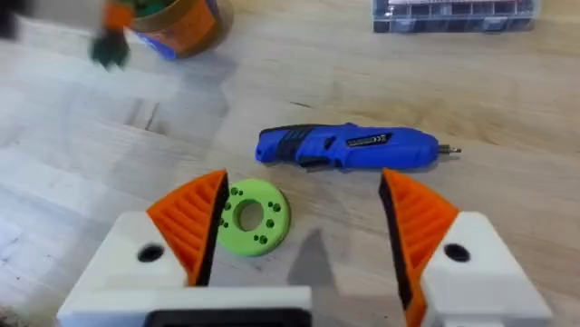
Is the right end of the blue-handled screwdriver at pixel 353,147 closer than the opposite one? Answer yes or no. Yes.
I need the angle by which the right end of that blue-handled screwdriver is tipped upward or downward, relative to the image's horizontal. Down by 2°.
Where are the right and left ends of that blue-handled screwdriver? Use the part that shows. 460,150 and 256,144
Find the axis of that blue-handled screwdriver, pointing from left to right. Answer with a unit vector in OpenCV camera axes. x=0.94, y=0.05, z=-0.33
